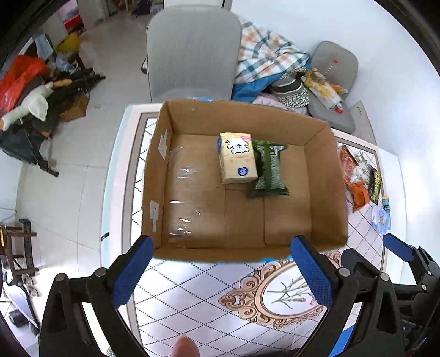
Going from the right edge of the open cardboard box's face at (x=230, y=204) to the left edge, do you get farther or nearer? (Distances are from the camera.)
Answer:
nearer
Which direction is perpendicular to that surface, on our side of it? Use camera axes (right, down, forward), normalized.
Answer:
[0.11, -0.27, -0.96]
